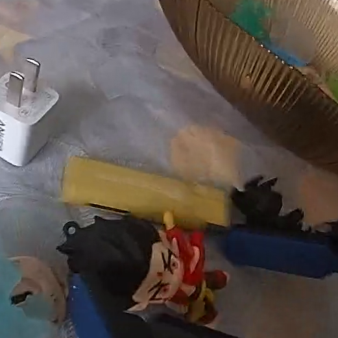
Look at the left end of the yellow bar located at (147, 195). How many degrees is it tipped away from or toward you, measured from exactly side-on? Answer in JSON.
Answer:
{"direction": "toward", "degrees": 16}
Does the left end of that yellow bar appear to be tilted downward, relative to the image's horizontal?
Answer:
No.
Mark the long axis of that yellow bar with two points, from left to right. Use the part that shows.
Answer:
(62, 175) and (232, 215)
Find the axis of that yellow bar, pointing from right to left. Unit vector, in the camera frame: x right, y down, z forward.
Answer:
x=-0.93, y=-0.22, z=-0.30
